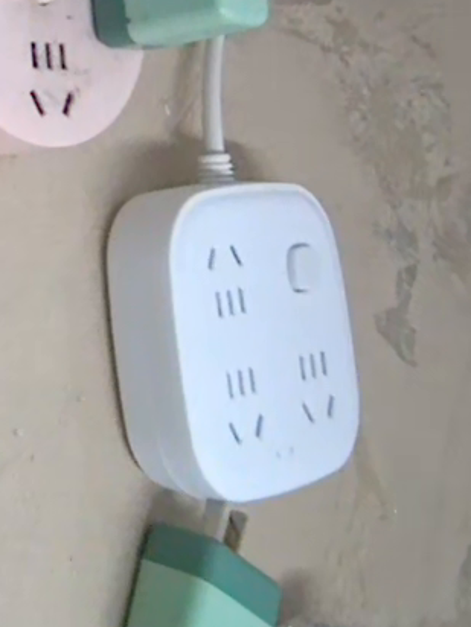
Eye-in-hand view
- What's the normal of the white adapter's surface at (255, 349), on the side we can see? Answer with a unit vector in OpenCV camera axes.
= [0.82, -0.01, -0.57]
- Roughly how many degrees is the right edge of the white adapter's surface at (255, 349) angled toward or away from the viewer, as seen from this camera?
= 56° away from the viewer.
